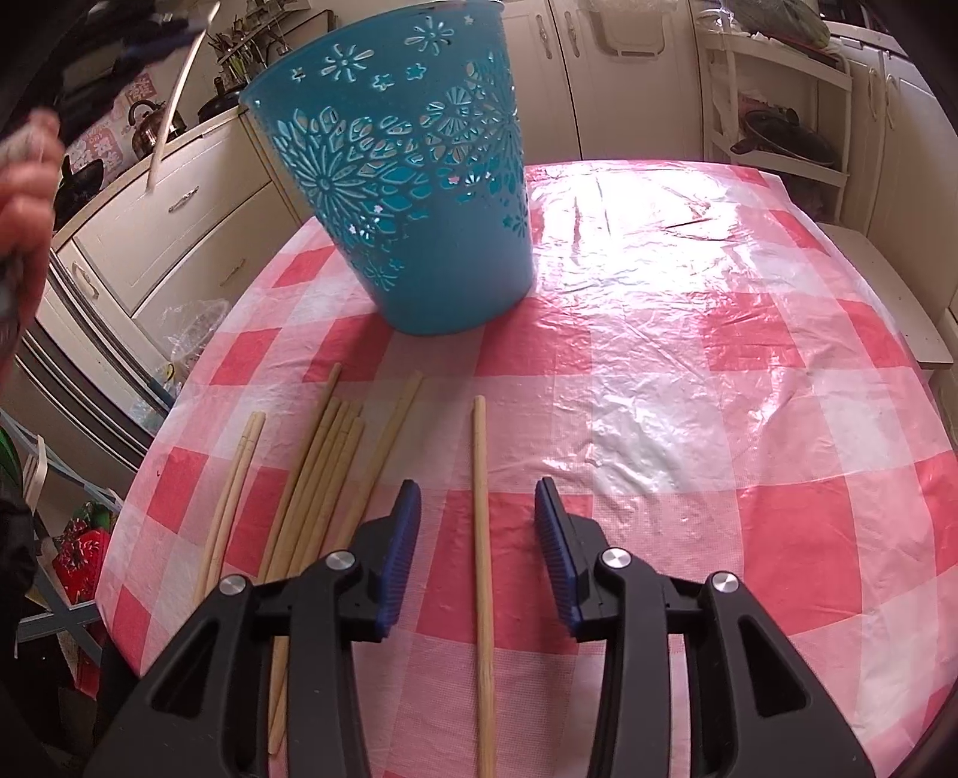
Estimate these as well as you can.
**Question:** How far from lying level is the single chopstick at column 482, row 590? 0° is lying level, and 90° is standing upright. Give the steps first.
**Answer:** Ends: lower column 488, row 777; upper column 477, row 395
Axis, upper to lower (right, down, forward): (0.02, 0.76, -0.65)
Up: (-0.24, -0.61, -0.75)
Result: 1 deg.

